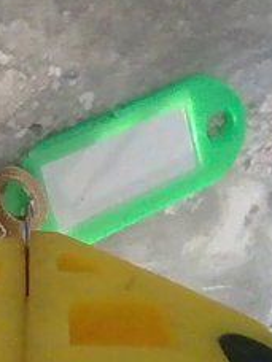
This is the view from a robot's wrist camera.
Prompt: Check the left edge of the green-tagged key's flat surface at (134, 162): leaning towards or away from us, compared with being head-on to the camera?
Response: Towards us.

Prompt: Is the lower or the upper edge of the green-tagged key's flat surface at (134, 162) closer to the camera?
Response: The upper edge.

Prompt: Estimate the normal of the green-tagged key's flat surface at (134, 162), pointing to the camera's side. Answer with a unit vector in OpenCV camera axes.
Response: x=0.51, y=0.41, z=-0.76

